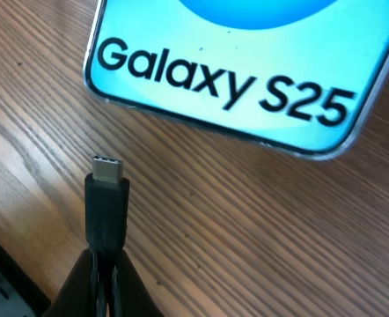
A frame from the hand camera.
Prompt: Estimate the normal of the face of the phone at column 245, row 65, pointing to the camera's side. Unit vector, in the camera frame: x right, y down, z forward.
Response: [0.01, 0.13, -0.99]

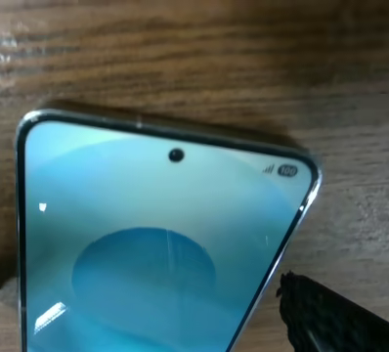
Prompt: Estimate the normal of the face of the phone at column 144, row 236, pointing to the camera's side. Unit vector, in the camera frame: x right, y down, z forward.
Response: [0.17, 0.49, -0.86]

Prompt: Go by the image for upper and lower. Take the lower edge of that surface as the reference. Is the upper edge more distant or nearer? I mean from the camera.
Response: Nearer.

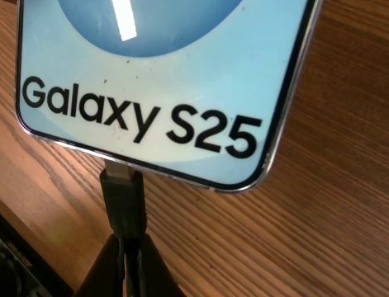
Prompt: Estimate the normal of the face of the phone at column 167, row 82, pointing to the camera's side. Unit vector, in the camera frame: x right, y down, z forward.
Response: [-0.19, 0.16, -0.97]

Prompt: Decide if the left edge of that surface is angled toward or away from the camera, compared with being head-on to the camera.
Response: Away.

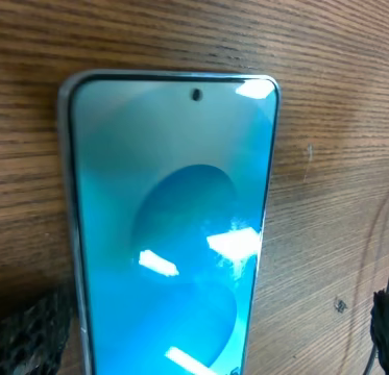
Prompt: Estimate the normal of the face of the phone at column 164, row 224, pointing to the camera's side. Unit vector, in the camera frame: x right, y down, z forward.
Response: [0.56, 0.31, -0.77]

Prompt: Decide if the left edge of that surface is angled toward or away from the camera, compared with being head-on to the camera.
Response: Toward.

